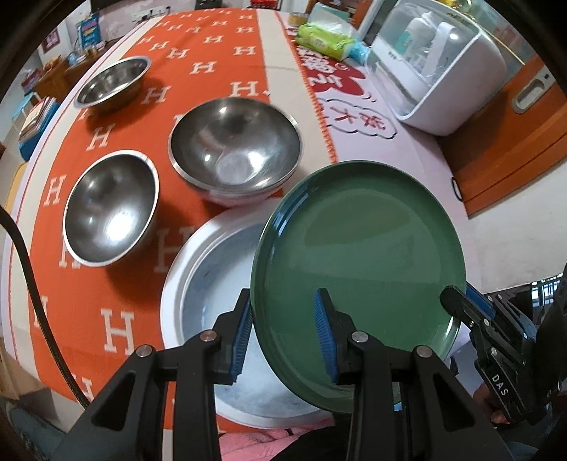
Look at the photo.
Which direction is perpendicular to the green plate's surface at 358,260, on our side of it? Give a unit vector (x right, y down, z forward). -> (0.13, -0.18, -0.98)
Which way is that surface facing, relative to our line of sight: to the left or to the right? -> To the right.
